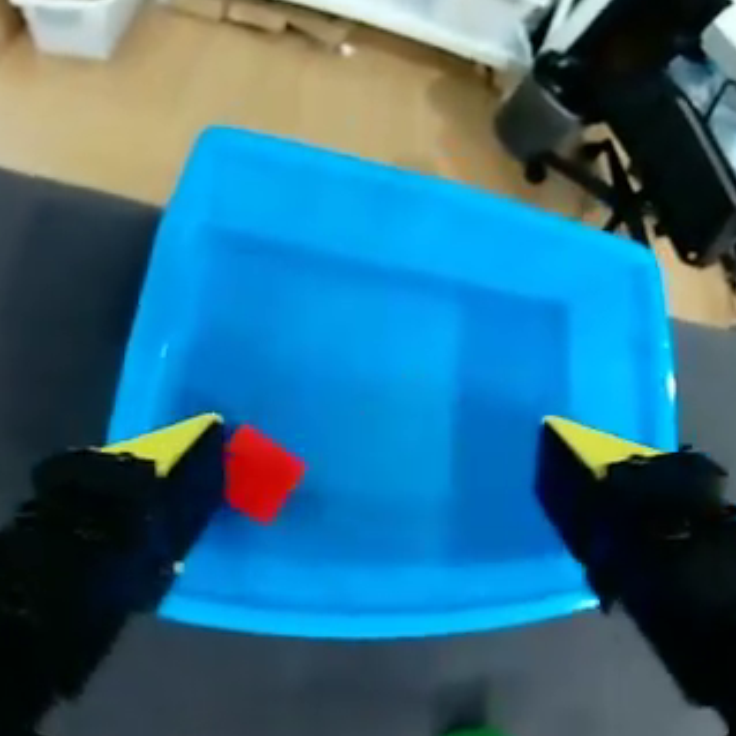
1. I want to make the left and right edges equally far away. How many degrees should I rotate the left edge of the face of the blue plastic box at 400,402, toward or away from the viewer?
Turn it 22 deg away from the viewer.
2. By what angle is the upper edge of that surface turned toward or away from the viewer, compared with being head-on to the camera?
5 deg away from the viewer.
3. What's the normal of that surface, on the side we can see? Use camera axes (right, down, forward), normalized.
[0.32, -0.15, -0.94]
